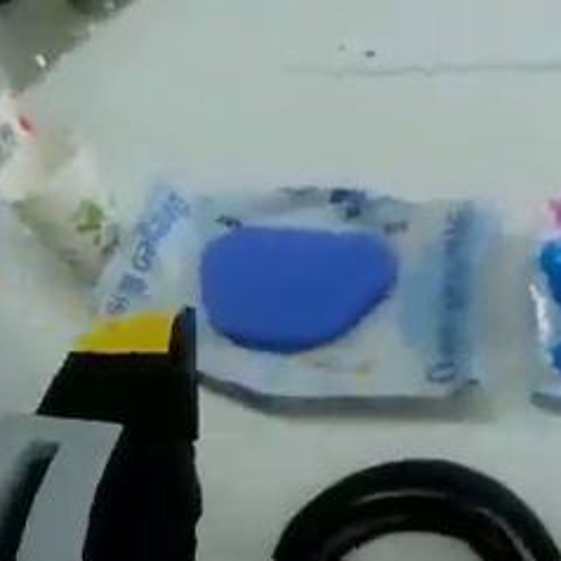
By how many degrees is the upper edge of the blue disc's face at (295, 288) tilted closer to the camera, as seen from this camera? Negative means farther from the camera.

-37

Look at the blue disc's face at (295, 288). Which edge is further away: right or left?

the left edge

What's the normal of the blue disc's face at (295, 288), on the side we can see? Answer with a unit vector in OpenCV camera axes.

(-0.35, -0.58, -0.74)

